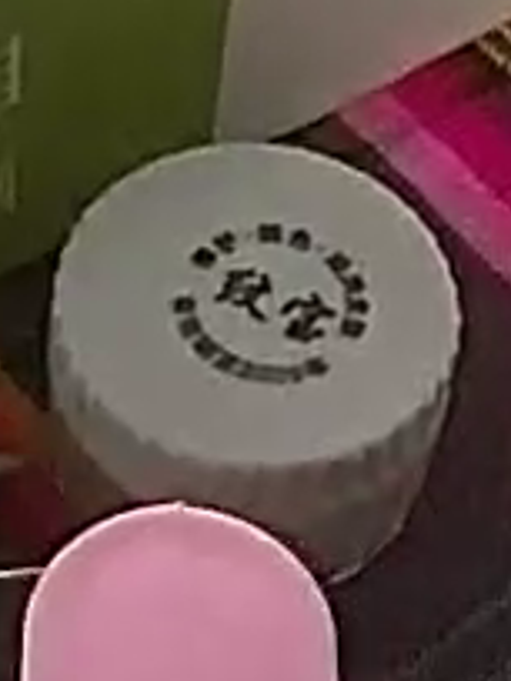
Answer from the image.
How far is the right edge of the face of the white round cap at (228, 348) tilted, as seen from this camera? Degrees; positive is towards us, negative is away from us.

-5

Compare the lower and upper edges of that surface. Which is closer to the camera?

The lower edge

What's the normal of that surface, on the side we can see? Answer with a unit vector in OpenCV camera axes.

[0.08, -0.58, -0.81]

